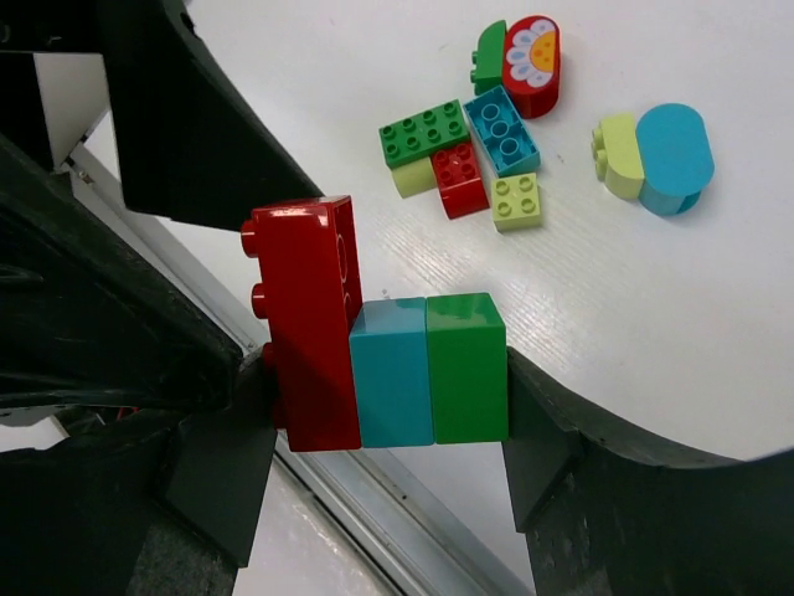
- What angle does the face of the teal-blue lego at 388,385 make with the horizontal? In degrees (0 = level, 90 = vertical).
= 33 deg
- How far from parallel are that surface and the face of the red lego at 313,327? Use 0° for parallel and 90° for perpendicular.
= 2 deg
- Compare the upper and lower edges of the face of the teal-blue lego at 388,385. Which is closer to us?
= upper
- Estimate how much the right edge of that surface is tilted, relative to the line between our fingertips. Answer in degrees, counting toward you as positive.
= 2
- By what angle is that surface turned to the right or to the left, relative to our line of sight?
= 5 deg left
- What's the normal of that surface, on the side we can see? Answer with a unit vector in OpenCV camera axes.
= x=-0.06, y=0.27, z=-0.96
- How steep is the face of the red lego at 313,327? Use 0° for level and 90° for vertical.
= 31 deg
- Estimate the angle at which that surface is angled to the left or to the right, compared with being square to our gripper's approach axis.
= 2 deg left
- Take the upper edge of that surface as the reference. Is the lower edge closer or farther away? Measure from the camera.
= farther away
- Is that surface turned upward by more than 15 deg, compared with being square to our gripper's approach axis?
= yes
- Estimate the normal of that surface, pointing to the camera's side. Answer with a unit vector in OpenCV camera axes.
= x=-0.05, y=0.24, z=-0.97
